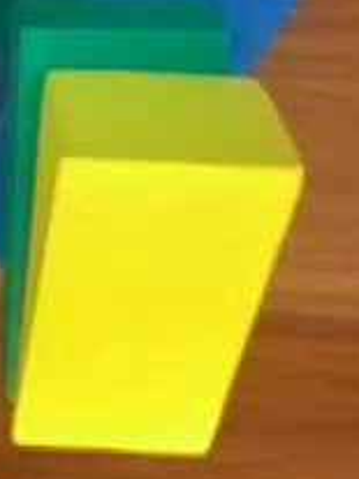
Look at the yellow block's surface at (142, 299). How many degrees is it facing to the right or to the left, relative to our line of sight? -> right by 7°
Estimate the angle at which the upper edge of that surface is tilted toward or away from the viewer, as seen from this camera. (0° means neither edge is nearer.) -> toward by 48°
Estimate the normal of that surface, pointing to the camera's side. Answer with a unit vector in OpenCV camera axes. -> (0.11, 0.71, -0.69)
